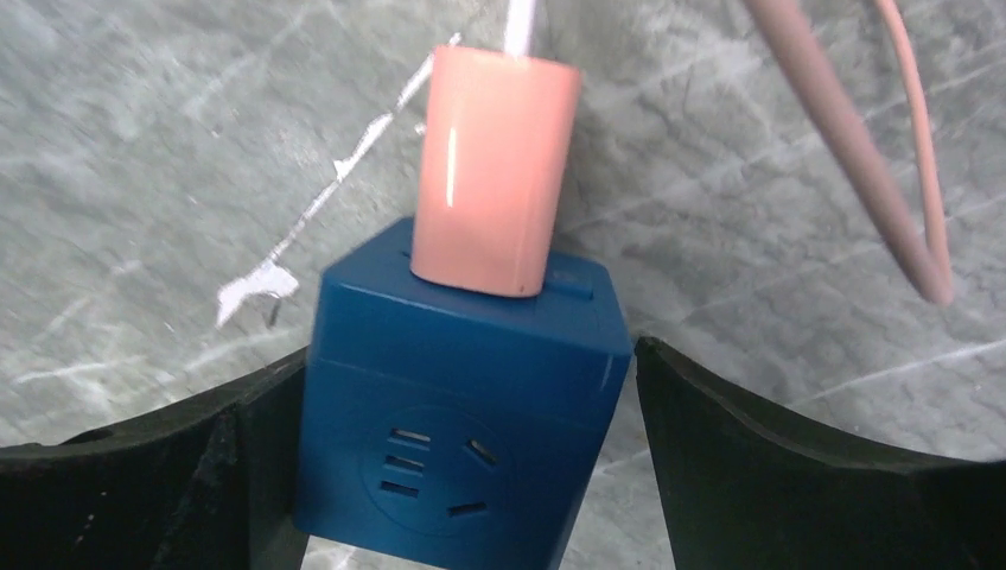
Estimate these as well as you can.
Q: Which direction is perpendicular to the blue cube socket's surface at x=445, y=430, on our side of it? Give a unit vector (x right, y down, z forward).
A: [-0.12, 0.29, -0.95]
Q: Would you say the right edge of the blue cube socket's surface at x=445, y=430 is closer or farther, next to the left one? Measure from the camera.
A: Closer.
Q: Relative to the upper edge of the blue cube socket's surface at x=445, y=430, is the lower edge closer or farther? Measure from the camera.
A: Farther.
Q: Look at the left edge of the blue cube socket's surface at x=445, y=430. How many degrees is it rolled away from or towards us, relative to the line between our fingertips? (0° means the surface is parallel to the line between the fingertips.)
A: 5° away from us.
